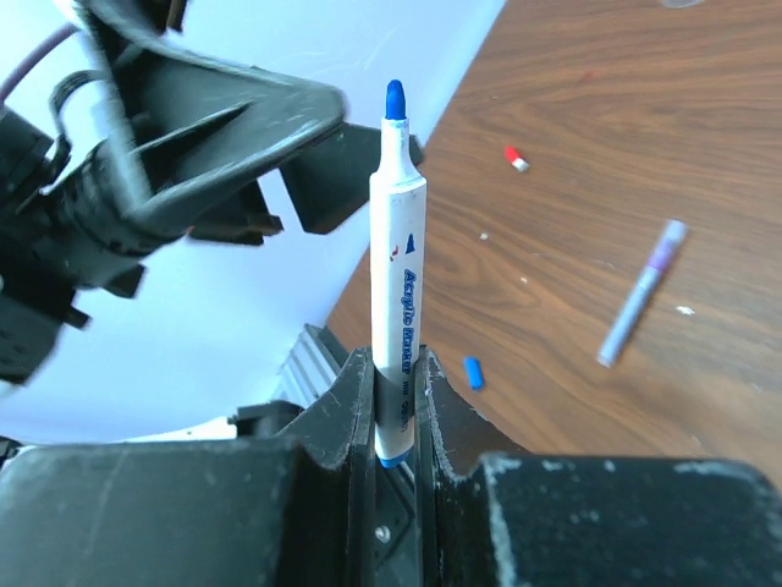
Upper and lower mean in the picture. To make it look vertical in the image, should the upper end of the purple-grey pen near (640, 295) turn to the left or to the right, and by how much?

turn it left by 29°

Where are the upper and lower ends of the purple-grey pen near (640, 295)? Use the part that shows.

(680, 221) and (602, 365)

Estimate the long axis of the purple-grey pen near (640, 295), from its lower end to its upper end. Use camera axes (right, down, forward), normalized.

x=0.46, y=-0.89, z=-0.07

